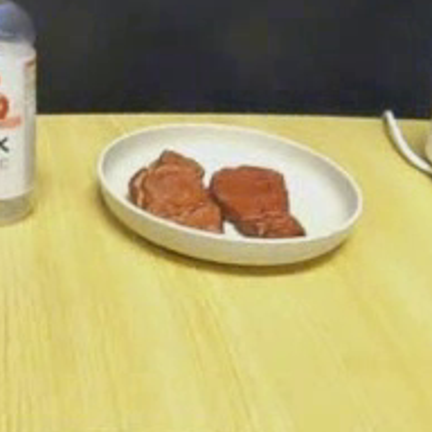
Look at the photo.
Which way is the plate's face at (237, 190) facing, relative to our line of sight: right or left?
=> right
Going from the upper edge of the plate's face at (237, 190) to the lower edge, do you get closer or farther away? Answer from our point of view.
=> closer
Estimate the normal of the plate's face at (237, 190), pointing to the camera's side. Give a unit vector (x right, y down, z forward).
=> (0.16, -0.85, -0.50)
